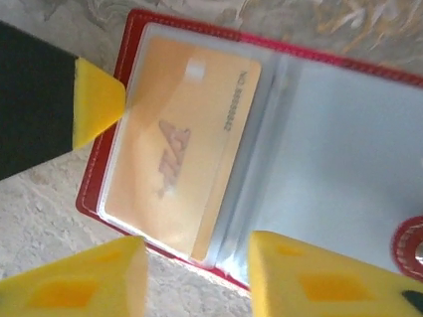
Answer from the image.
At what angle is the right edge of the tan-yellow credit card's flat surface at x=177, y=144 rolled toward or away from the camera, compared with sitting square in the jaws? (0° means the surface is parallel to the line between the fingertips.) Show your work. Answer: Normal (right, down, forward): (-0.38, 0.11, -0.92)
Line between the fingertips: (1.00, -0.02, 0.04)
Result: Toward by 24°.
